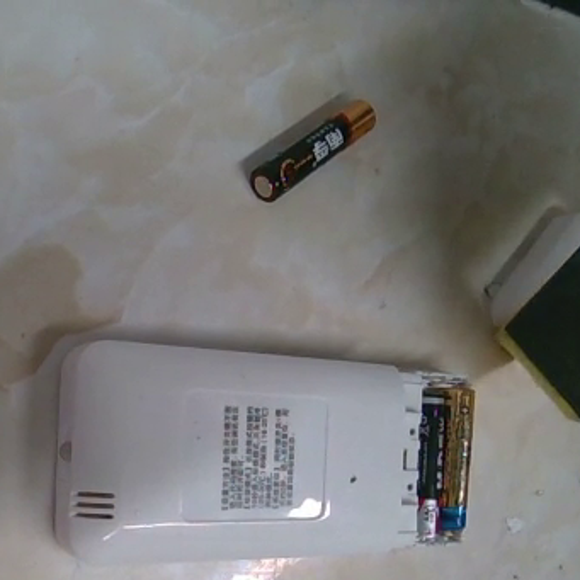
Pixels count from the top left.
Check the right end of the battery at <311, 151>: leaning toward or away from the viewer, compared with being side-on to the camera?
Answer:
Away from the viewer.
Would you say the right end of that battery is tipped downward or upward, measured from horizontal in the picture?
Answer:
Upward.
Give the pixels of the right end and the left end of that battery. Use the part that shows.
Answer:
<372, 107> and <254, 192>
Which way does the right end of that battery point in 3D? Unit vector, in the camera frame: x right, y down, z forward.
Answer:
(0.66, -0.53, 0.53)
